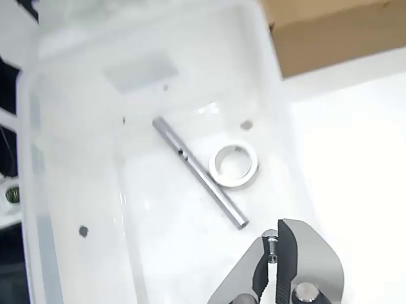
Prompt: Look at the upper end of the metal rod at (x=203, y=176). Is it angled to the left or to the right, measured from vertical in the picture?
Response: Left.

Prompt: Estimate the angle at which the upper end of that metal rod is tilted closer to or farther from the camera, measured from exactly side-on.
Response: 28° farther.

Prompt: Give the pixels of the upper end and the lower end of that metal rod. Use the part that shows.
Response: (x=156, y=117) and (x=244, y=226)

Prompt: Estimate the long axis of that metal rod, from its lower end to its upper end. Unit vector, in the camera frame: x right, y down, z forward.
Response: [-0.54, -0.68, 0.51]

